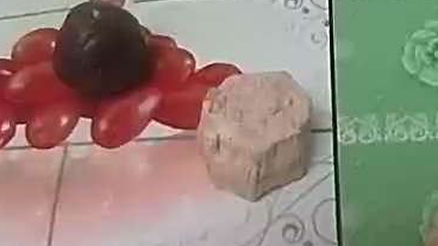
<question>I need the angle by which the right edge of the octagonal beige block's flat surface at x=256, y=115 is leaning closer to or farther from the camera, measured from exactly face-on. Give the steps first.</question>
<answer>Normal (right, down, forward): x=-0.08, y=-0.57, z=-0.82
Result: Closer by 3°</answer>
